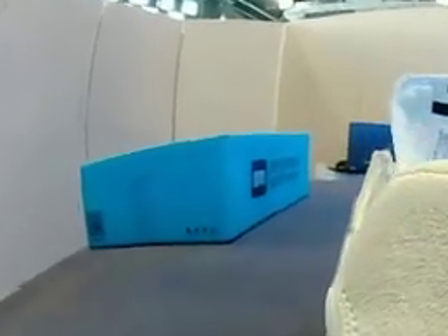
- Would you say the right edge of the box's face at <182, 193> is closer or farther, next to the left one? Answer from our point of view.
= Closer
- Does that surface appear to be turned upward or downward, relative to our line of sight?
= Downward
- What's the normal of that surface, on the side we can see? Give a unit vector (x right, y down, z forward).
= (-0.48, 0.12, -0.87)
